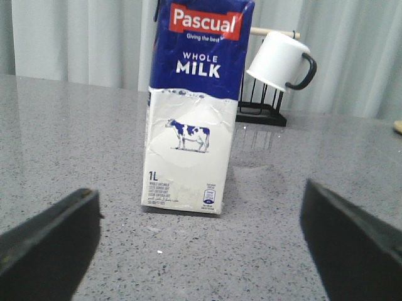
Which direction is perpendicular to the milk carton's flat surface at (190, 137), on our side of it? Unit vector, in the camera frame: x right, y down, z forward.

x=0.05, y=0.32, z=-0.95

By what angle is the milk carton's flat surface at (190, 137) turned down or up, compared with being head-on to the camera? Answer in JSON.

{"direction": "down", "degrees": 16}

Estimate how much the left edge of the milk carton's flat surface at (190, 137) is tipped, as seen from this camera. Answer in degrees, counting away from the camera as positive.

-1

